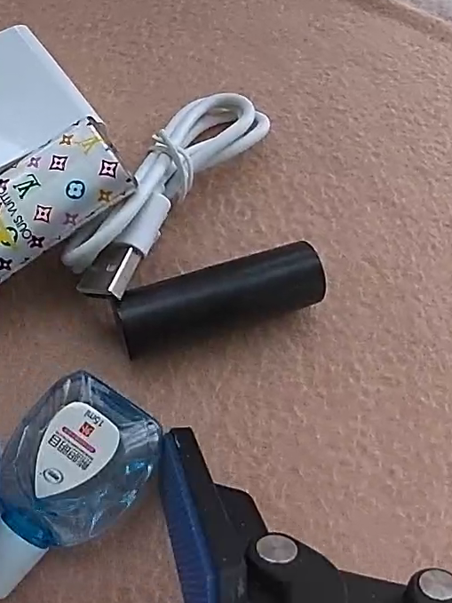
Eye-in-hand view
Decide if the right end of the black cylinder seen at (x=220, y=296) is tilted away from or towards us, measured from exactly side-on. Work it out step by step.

Ends: right (x=322, y=265); left (x=117, y=327)
Axis, left to right (right, down, forward): (0.91, -0.28, 0.30)
Result: Away from us.

